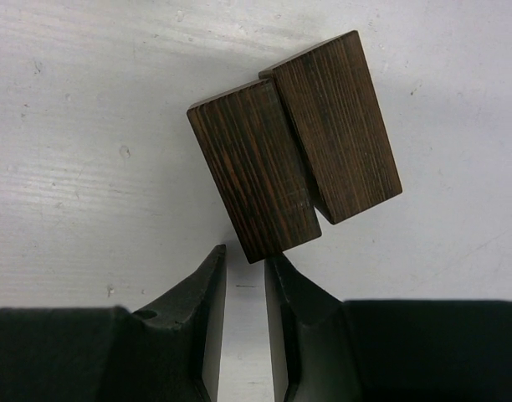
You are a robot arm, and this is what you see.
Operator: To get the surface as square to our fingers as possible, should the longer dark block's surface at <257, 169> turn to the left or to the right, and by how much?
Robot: Turn it 8 degrees to the left
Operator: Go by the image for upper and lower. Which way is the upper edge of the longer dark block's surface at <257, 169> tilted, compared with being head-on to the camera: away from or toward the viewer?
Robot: Toward the viewer
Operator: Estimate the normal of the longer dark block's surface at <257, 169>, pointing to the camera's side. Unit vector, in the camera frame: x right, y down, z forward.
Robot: (0.13, 0.31, -0.94)
